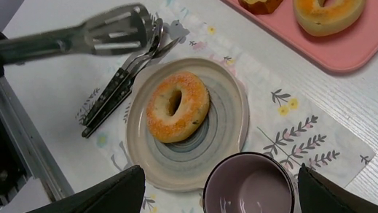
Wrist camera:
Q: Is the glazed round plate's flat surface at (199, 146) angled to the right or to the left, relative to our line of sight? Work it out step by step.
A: Normal (right, down, forward): (-0.51, -0.29, -0.81)
Result: Left
